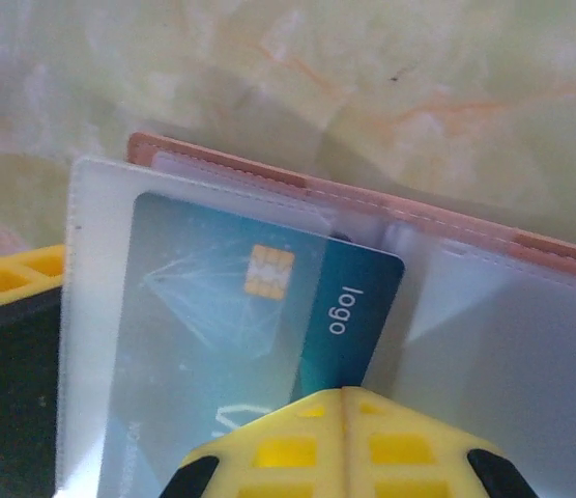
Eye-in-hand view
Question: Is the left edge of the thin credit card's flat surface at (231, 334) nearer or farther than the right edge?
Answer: Farther

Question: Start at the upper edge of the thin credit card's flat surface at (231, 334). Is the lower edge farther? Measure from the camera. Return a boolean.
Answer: True

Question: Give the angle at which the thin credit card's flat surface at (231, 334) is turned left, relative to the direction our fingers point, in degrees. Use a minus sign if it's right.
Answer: -1

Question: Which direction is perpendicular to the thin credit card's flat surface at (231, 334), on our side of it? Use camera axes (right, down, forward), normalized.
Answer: x=-0.10, y=0.24, z=-0.97

